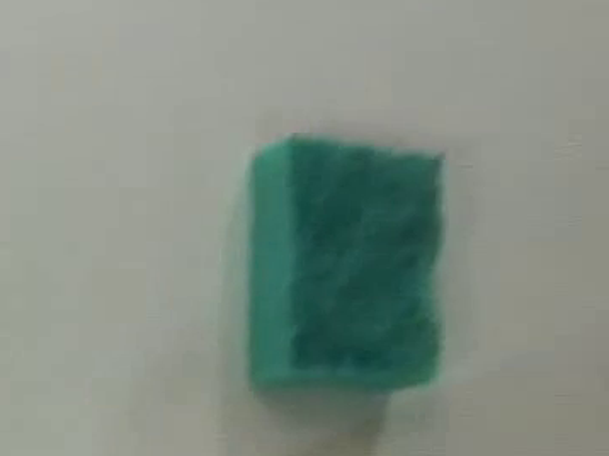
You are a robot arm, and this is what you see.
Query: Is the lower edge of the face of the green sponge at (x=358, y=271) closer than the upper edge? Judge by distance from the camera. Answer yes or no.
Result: yes
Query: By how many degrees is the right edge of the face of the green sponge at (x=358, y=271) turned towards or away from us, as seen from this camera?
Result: 44° away from us
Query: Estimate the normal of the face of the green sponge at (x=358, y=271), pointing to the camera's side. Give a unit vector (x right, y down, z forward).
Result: x=0.65, y=-0.25, z=-0.72
